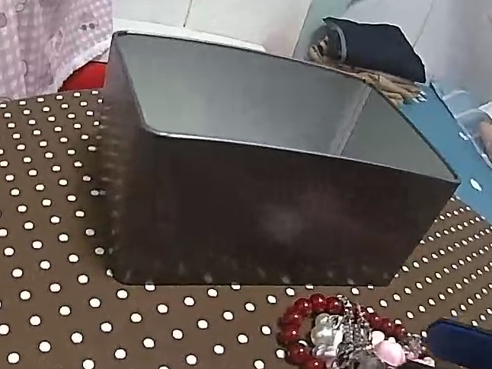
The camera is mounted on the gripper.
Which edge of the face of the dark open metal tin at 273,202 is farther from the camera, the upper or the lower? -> Lower.
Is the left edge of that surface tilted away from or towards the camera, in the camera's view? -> Towards.
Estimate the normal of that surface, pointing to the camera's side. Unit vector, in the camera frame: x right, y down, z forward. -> (0.29, 0.62, -0.73)
